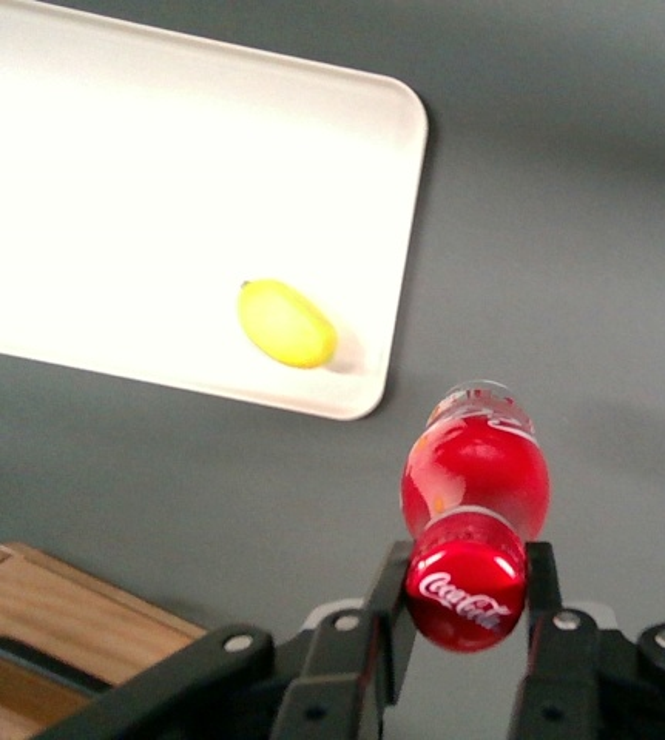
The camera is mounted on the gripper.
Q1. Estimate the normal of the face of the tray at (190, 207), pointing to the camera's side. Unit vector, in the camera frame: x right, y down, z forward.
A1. x=-0.27, y=0.20, z=-0.94

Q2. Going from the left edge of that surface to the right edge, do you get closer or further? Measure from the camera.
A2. Closer

